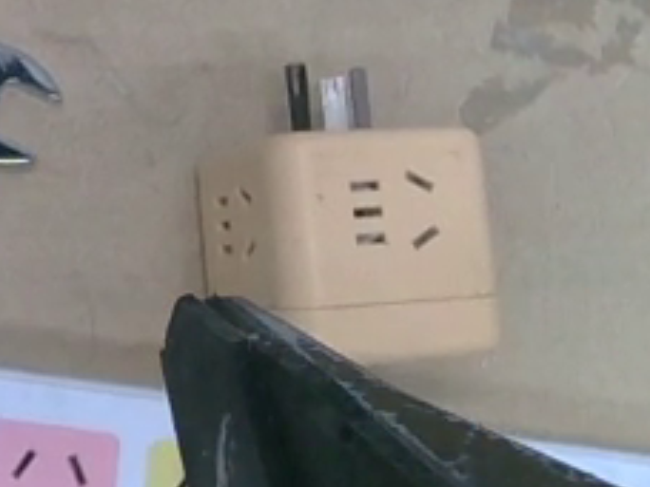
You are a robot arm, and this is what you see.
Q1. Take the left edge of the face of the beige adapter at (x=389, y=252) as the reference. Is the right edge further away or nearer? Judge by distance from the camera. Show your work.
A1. Normal (right, down, forward): [0.46, -0.05, -0.89]
Result: Further away.

